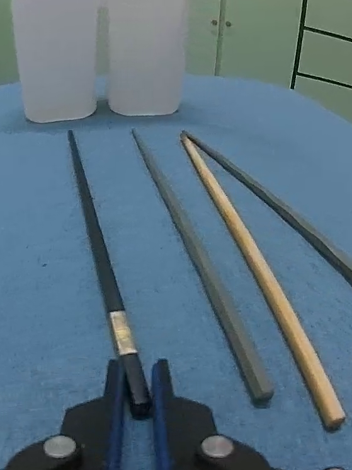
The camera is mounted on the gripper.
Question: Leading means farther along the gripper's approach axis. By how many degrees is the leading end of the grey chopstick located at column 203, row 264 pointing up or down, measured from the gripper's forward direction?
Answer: up by 27°

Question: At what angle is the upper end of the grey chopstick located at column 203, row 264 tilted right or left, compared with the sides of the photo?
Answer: left by 26°

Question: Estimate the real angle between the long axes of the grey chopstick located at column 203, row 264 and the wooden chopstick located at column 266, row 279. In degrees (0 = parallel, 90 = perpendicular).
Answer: 3°

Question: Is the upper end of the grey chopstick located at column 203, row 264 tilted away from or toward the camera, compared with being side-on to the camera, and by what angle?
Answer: away by 55°

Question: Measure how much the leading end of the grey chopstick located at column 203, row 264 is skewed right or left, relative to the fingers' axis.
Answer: left by 12°

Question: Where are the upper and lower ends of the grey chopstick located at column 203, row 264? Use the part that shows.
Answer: column 132, row 130 and column 267, row 402

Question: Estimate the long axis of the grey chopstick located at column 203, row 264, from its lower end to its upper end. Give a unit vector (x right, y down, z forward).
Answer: [-0.27, -0.57, 0.77]

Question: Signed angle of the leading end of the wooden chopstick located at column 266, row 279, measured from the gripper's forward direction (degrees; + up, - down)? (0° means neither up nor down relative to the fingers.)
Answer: 28

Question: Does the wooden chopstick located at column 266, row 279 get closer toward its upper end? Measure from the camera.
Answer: nope

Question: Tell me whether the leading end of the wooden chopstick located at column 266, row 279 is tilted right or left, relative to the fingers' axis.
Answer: left

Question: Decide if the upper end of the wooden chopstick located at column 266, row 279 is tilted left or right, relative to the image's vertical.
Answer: left

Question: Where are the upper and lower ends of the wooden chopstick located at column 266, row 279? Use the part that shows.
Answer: column 180, row 136 and column 338, row 427

